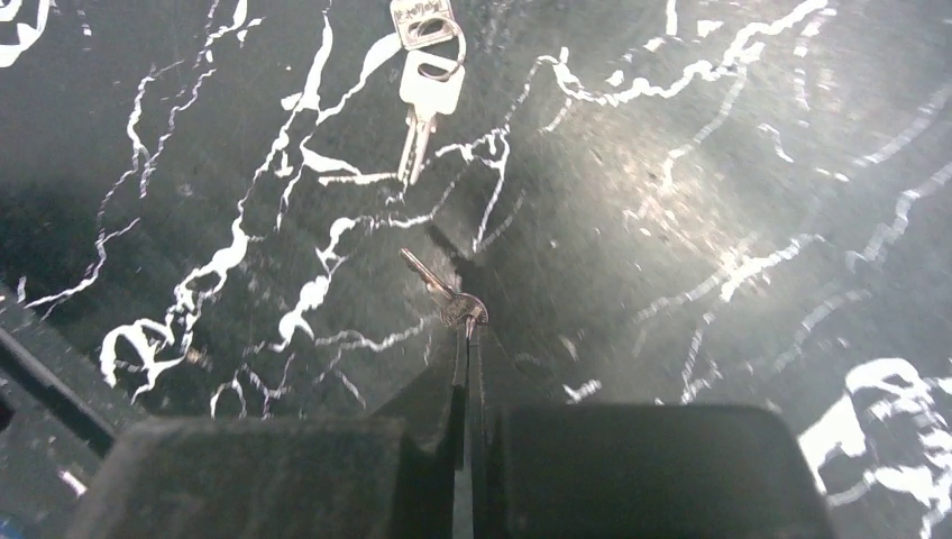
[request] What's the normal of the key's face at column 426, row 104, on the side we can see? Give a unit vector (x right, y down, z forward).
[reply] x=-0.10, y=0.22, z=-0.97
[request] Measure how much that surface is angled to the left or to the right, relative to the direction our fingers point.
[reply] Left by 8°.
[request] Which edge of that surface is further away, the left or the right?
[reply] Left.
